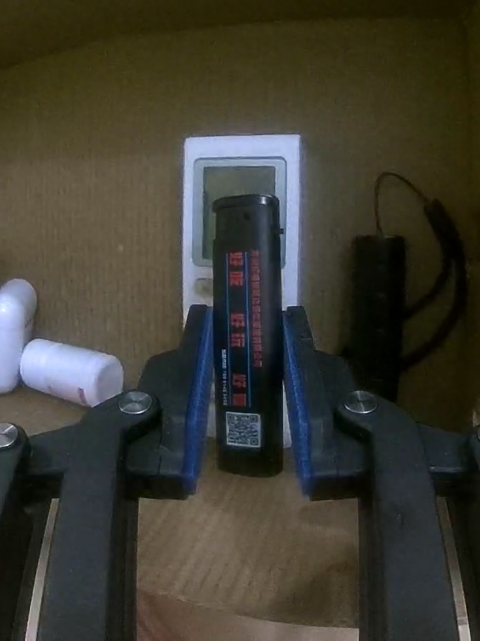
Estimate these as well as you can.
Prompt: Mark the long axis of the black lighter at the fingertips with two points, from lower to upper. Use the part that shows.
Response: <251, 476> and <245, 195>

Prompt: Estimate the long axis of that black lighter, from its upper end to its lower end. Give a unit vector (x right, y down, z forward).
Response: (0.02, 1.00, 0.02)

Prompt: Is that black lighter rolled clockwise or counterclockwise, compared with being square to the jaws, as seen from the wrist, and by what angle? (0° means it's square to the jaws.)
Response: Counterclockwise by 2°.

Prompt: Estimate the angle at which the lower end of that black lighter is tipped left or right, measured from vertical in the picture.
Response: Right by 1°.

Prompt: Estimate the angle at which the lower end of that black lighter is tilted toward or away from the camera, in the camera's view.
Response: Away from the camera by 4°.

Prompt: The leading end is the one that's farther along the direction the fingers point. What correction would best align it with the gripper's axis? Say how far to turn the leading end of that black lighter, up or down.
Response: Turn it down by 62°.

